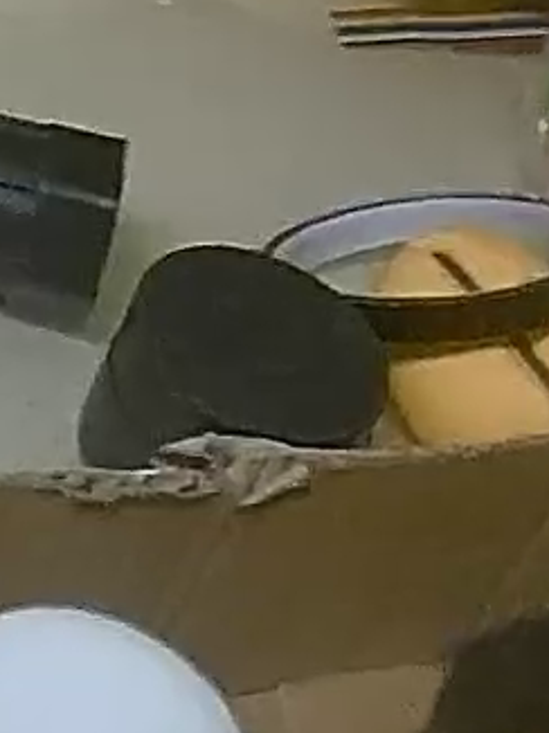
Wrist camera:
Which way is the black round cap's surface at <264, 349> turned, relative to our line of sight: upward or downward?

Up

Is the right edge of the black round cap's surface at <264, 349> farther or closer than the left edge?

Farther

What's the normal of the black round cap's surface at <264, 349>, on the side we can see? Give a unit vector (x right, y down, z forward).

x=0.36, y=-0.69, z=-0.63

